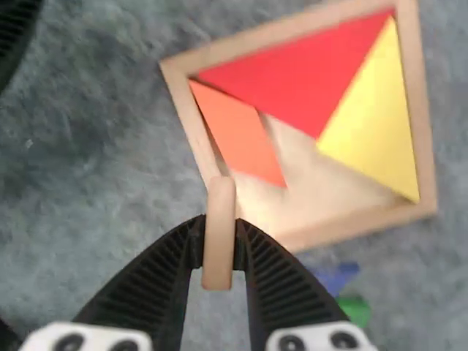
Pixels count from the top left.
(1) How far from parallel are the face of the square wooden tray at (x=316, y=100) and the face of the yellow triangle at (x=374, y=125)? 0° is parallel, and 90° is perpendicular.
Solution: 1 degree
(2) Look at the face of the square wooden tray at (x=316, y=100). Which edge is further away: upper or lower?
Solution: the lower edge
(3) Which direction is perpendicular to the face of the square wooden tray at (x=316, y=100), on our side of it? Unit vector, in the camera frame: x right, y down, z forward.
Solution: [0.03, 0.36, -0.93]
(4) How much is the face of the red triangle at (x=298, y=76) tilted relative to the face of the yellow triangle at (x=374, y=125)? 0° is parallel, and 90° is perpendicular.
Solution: 2 degrees
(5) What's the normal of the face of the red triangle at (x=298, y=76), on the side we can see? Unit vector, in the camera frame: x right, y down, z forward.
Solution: [0.02, 0.34, -0.94]
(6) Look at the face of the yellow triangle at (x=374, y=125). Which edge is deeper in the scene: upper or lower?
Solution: the lower edge
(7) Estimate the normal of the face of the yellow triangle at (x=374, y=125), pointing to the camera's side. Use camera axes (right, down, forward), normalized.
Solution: [0.04, 0.36, -0.93]
